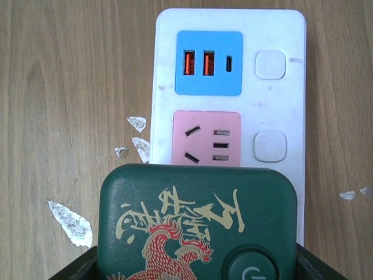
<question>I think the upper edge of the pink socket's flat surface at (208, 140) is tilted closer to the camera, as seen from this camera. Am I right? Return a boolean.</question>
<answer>false</answer>
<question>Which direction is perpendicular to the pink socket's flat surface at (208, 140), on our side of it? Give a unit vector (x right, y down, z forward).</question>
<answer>x=-0.06, y=-0.16, z=-0.99</answer>
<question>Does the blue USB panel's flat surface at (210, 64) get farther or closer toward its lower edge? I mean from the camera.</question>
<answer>closer</answer>
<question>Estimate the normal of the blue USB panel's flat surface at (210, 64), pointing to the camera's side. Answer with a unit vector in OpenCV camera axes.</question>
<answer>x=-0.07, y=-0.16, z=-0.98</answer>
